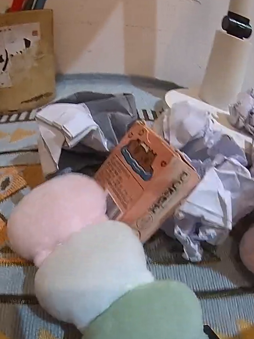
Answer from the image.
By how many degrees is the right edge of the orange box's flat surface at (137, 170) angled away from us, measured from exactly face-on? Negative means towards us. -36
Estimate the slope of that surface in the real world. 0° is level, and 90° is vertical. 53 degrees.
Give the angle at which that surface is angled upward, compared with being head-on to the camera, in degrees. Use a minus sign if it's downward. 21
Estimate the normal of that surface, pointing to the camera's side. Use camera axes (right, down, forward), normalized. x=-0.60, y=-0.30, z=-0.74
